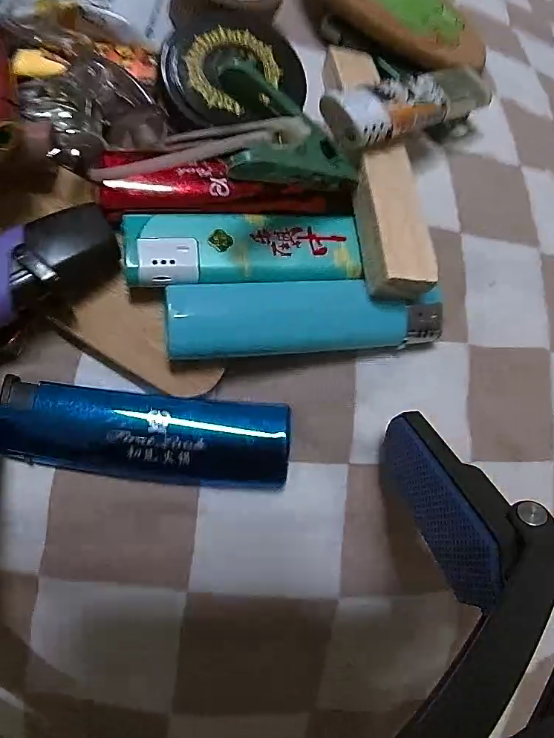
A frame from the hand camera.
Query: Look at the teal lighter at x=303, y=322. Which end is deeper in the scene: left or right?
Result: Right
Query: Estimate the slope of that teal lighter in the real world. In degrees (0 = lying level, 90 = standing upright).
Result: 3°
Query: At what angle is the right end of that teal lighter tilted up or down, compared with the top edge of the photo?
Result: Down by 1°
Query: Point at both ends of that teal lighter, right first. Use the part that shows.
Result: x=442, y=323 and x=163, y=319
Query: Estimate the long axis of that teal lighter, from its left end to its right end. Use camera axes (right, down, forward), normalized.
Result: x=0.96, y=0.00, z=0.26
